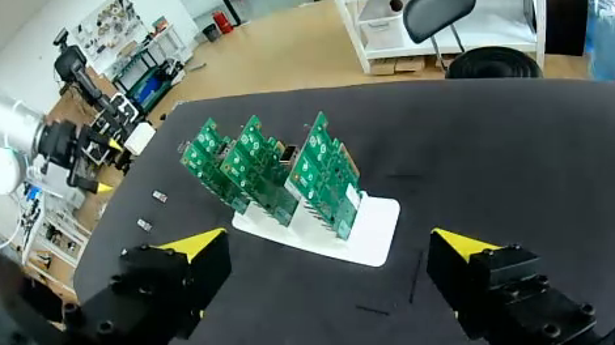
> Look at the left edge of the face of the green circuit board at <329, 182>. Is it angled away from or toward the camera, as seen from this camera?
toward
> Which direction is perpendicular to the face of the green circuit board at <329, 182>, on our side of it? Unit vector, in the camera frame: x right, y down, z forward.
[0.82, 0.08, -0.57]
